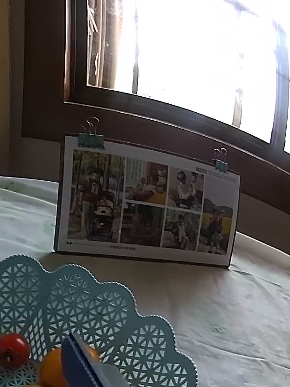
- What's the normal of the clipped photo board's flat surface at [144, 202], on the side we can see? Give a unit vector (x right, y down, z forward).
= x=0.46, y=0.04, z=-0.89
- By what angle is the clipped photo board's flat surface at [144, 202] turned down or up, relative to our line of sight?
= down by 4°
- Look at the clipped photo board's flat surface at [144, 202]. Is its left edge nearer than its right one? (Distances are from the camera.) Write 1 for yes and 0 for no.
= 1
